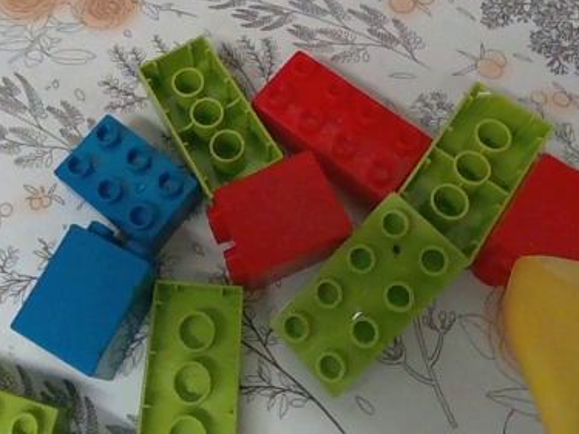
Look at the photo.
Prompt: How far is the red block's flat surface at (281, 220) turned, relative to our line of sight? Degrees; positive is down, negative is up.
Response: -15

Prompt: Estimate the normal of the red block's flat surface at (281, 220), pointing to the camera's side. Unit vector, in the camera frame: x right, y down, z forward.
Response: (0.06, -0.26, -0.96)

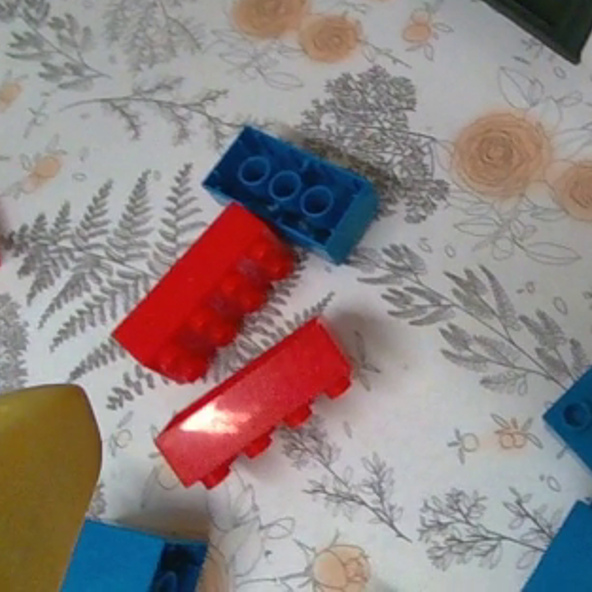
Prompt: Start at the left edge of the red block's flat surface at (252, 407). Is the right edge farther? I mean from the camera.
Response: no

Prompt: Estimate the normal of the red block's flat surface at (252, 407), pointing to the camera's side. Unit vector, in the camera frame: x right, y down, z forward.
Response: (-0.12, -0.05, -0.99)

